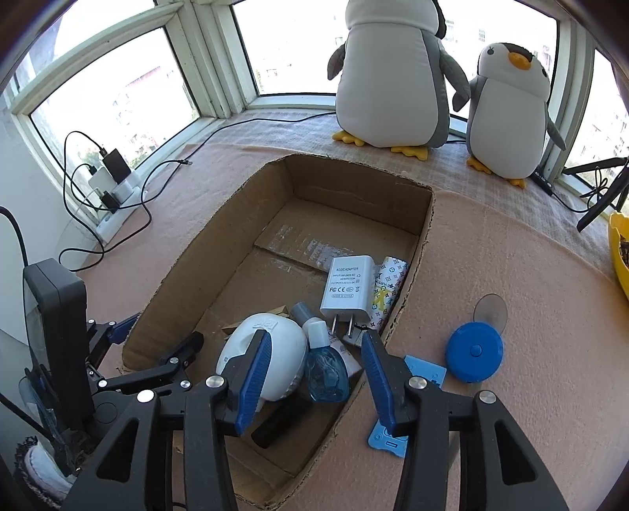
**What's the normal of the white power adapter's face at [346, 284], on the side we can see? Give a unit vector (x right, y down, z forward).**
[-0.40, -0.60, -0.70]

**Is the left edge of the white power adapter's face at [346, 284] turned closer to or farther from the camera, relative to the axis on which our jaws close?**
farther

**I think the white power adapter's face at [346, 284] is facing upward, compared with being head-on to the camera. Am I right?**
yep

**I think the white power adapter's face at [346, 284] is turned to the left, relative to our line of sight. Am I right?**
yep

